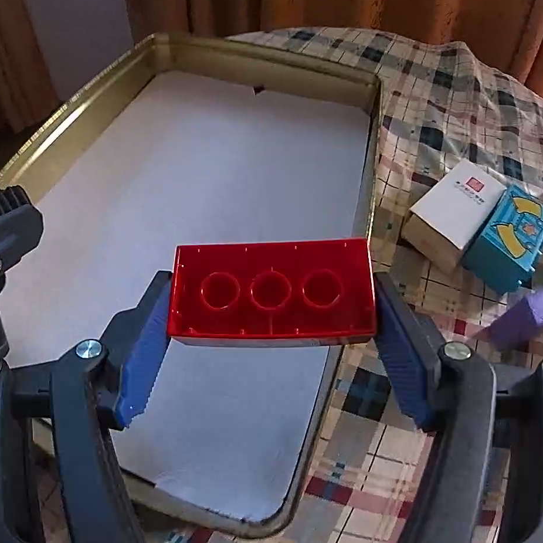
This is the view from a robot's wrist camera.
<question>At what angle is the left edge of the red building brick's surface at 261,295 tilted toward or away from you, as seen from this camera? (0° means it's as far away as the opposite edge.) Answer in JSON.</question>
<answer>{"direction": "away", "degrees": 8}</answer>
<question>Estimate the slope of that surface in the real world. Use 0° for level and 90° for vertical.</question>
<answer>16°</answer>
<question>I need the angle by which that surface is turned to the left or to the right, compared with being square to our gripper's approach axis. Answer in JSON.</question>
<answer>{"direction": "left", "degrees": 9}</answer>
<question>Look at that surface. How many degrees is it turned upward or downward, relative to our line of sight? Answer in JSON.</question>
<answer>{"direction": "up", "degrees": 12}</answer>
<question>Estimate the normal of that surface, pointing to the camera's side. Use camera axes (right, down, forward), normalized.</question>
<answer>(-0.11, -0.27, -0.96)</answer>
